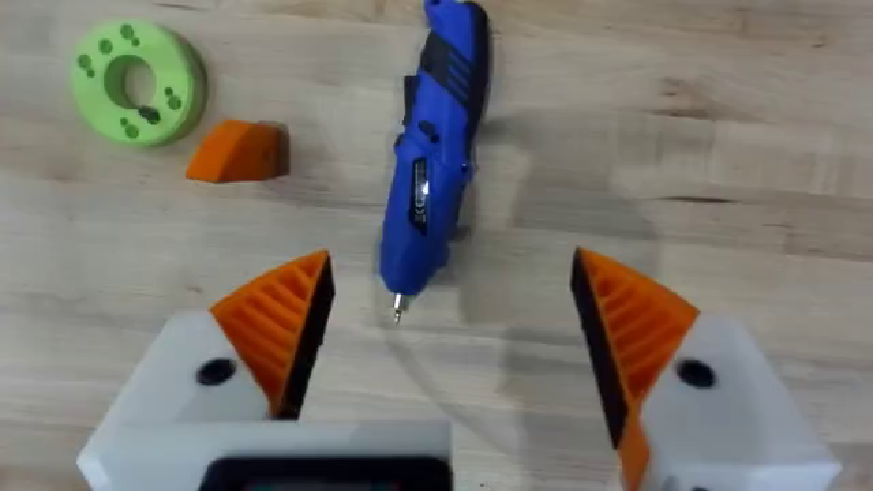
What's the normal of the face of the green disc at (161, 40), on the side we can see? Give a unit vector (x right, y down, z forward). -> [-0.05, 0.15, -0.99]
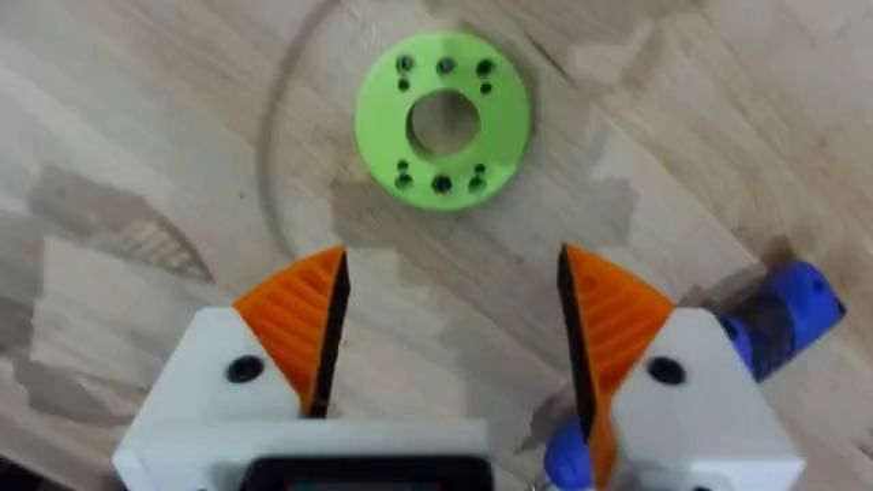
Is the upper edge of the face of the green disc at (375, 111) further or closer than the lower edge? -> closer
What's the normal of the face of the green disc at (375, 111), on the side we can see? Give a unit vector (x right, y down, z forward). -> [0.01, 0.41, -0.91]
